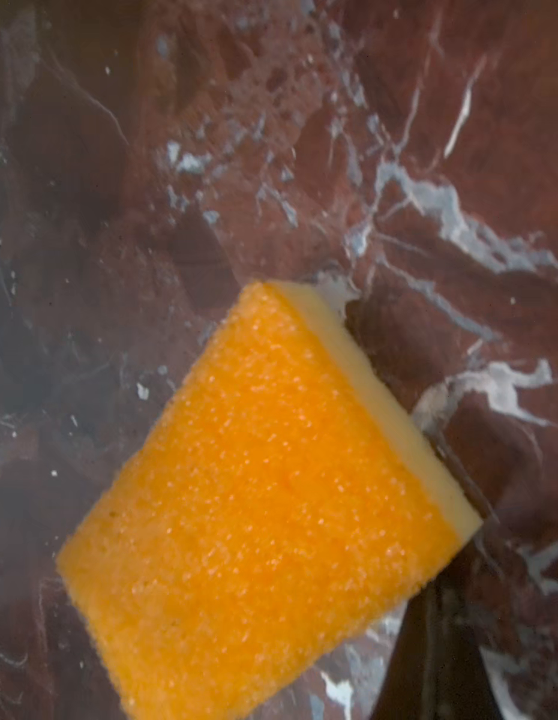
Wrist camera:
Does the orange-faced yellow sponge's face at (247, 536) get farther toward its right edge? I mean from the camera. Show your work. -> Normal (right, down, forward): x=-0.68, y=0.01, z=-0.73
Result: no
